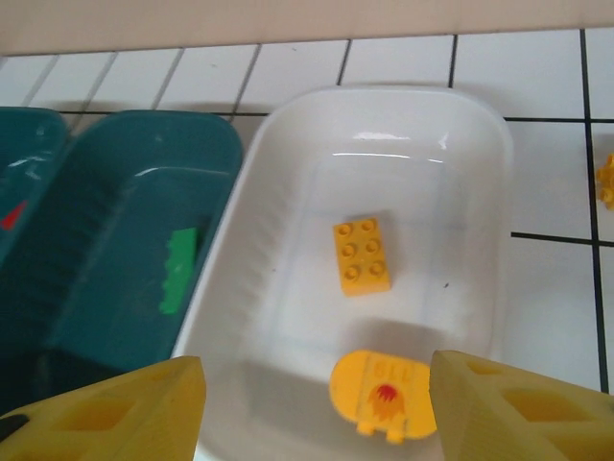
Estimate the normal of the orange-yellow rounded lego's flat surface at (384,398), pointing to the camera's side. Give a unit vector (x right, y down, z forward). x=-0.26, y=-0.42, z=-0.87
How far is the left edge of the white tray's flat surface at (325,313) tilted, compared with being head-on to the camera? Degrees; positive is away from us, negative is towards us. 11
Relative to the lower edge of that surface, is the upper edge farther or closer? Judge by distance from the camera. Farther.
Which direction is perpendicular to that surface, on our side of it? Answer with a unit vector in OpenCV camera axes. x=-0.24, y=-0.42, z=-0.88
